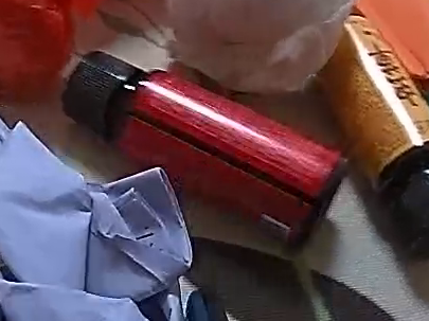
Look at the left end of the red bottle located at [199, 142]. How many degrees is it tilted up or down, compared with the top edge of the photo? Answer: 27° up.
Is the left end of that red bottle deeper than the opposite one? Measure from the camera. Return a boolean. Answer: True
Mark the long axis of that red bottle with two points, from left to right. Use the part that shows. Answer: [68, 77] and [328, 207]
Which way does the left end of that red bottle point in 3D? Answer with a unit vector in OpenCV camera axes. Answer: (-0.86, -0.44, 0.25)
